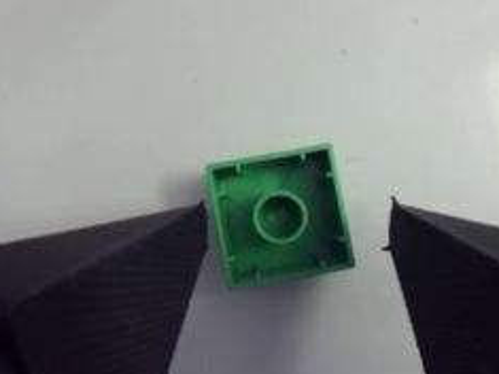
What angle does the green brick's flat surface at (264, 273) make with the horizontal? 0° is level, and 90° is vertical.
3 degrees
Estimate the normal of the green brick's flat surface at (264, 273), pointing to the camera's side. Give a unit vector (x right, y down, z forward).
x=-0.03, y=-0.07, z=-1.00
